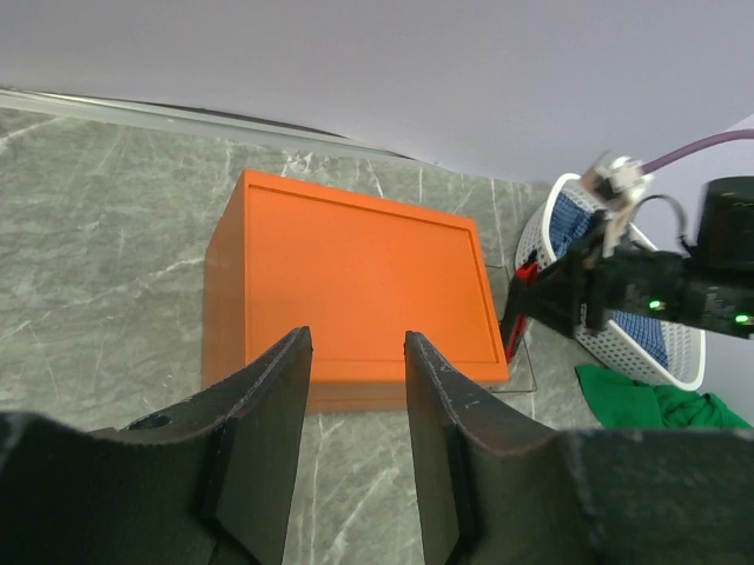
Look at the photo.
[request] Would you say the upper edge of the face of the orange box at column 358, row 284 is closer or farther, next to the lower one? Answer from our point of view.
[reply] Farther.
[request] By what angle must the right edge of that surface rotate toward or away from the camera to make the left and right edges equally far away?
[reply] Turn it 30 deg toward the camera.
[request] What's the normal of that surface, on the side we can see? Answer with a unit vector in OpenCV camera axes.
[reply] (0.50, -0.39, -0.78)
